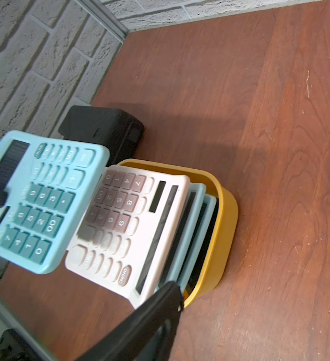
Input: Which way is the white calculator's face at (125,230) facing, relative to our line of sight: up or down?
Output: up
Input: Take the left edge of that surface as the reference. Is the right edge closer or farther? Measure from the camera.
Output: closer
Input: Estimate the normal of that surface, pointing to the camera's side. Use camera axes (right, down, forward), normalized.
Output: x=-0.68, y=-0.33, z=-0.65
